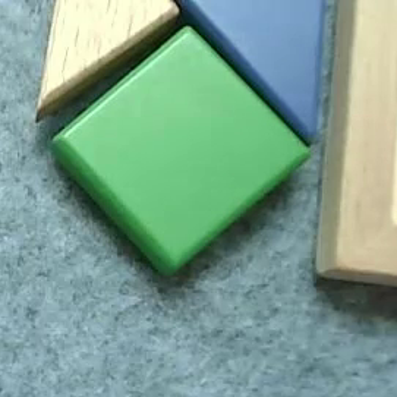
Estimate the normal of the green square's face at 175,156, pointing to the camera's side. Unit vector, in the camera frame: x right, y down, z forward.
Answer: x=0.25, y=-0.30, z=-0.92
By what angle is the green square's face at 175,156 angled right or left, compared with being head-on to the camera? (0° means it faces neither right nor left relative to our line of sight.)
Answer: 14° right
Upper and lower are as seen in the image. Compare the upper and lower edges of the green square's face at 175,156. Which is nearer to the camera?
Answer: The lower edge
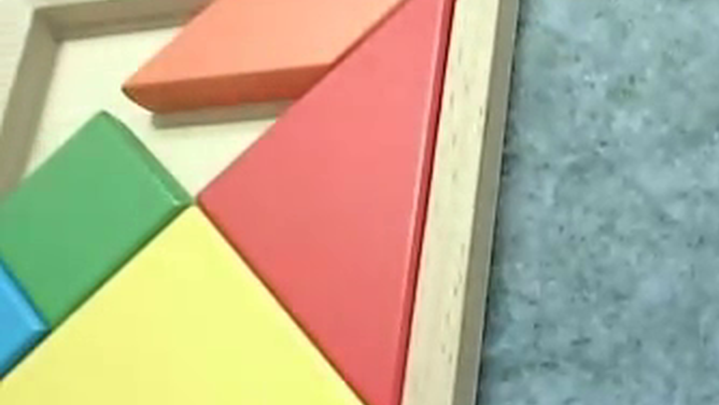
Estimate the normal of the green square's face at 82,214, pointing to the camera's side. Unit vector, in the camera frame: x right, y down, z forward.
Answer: x=-0.49, y=-0.45, z=-0.75
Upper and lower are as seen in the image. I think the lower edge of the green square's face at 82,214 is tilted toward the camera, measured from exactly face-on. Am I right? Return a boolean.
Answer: True
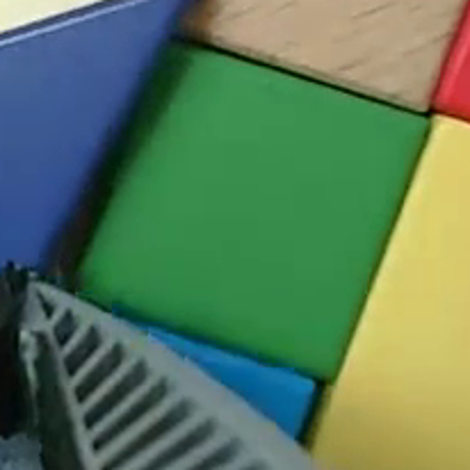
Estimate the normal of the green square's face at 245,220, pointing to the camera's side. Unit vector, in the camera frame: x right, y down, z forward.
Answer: x=0.03, y=0.20, z=-0.98
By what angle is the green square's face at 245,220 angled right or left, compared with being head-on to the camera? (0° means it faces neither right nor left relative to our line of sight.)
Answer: 2° right
